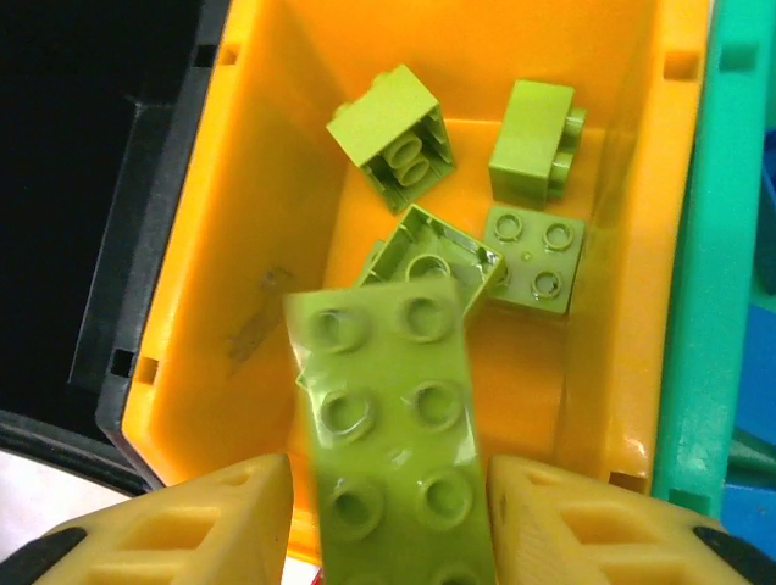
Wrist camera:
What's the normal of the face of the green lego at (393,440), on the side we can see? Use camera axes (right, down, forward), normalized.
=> [-0.04, -0.09, -1.00]
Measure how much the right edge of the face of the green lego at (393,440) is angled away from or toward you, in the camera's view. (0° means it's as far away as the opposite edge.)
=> 1 degree toward
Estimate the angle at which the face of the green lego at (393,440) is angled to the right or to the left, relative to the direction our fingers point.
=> 3 degrees left
